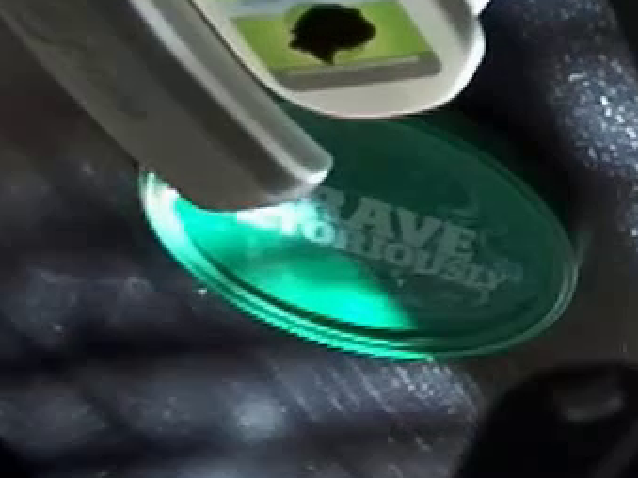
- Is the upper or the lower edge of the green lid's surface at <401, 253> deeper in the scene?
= lower
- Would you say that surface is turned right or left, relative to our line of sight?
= left
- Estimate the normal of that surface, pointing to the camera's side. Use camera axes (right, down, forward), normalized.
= x=-0.34, y=0.76, z=-0.55
